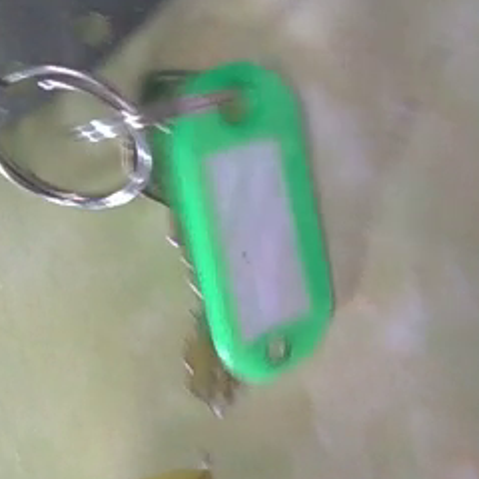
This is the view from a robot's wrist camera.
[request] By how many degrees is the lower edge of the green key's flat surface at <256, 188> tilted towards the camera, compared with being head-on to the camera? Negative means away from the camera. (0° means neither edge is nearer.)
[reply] -4
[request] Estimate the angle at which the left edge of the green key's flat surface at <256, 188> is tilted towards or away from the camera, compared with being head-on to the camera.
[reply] 17 deg towards the camera
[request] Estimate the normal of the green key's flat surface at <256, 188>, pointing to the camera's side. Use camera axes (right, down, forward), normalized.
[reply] [0.27, 0.13, -0.95]
